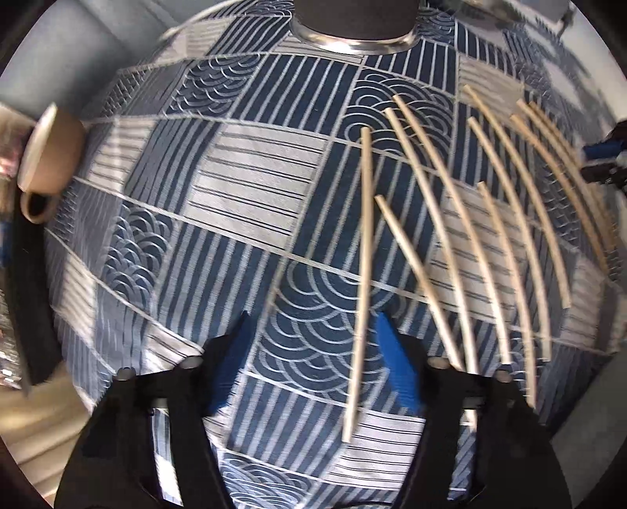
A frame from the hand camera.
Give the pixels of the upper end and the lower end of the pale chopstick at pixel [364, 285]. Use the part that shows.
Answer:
[366, 127] and [345, 442]
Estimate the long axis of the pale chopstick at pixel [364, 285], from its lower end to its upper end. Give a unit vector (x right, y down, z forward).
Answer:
(0.06, -1.00, 0.07)
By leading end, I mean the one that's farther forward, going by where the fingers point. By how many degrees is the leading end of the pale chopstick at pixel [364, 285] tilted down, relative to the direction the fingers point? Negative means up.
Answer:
-71
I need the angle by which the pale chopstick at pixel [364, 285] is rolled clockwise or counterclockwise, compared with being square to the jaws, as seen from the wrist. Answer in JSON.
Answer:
{"direction": "clockwise", "degrees": 3}
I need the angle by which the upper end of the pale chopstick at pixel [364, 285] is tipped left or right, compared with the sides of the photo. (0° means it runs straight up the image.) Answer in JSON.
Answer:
{"direction": "right", "degrees": 4}
